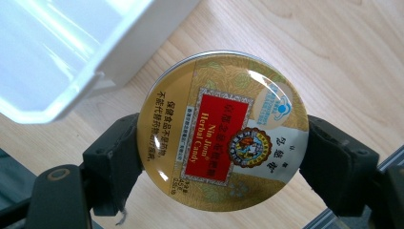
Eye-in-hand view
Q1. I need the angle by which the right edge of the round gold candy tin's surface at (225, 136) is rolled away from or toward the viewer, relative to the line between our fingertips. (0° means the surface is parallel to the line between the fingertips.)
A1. toward by 1 degree

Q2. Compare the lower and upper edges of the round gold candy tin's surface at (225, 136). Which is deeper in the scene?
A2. lower

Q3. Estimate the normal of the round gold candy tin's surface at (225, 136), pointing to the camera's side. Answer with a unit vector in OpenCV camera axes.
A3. [-0.01, 0.26, -0.96]

